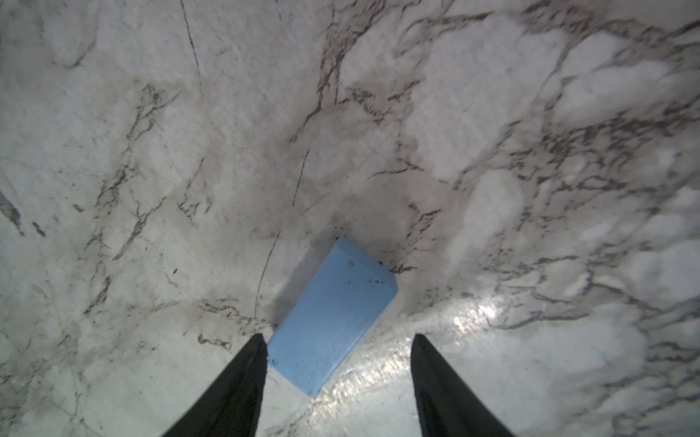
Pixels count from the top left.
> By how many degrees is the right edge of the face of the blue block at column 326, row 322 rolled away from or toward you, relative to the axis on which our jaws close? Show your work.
Normal (right, down, forward): x=-0.10, y=0.22, z=-0.97
Line between the fingertips: x=1.00, y=0.00, z=0.05
Result: Toward me by 9 degrees
